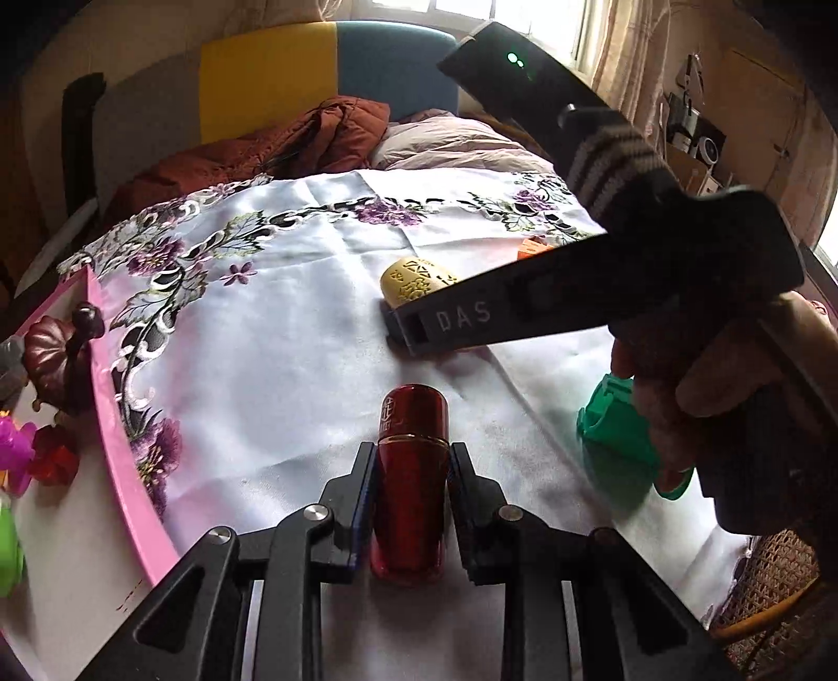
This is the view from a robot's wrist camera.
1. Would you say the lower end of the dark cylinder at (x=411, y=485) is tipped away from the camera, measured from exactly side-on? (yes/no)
No.
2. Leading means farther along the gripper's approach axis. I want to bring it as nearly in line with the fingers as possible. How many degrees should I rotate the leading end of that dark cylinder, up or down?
Turn it 44° down.
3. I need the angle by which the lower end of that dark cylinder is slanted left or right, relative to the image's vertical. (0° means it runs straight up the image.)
4° left.
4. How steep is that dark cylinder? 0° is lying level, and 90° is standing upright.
9°.
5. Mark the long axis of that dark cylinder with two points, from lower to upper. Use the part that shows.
(x=404, y=584) and (x=418, y=384)
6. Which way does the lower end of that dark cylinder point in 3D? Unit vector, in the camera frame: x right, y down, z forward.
x=-0.05, y=0.81, z=-0.58
